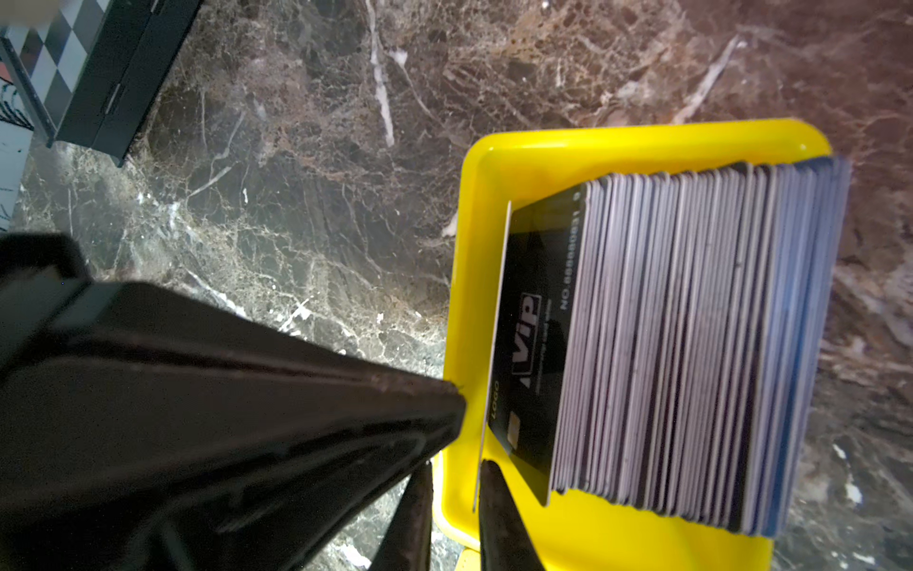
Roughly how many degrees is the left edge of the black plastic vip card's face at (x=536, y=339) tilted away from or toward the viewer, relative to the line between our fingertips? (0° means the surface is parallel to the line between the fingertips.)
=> 71 degrees away
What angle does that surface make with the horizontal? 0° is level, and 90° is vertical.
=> 50 degrees
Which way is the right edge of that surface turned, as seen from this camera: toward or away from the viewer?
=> toward
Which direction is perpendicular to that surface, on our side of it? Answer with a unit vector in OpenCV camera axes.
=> x=-0.94, y=-0.10, z=-0.33
